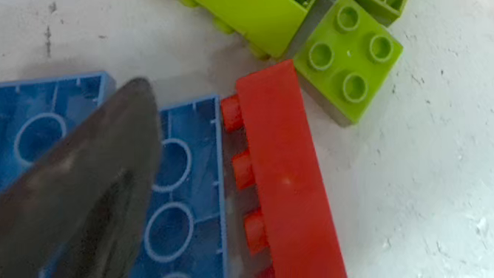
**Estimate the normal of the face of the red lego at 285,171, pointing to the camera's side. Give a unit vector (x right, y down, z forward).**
x=0.01, y=-0.01, z=-1.00

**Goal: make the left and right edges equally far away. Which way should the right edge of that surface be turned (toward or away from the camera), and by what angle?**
Turn it 4° toward the camera.

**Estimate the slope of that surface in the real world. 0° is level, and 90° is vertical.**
2°.

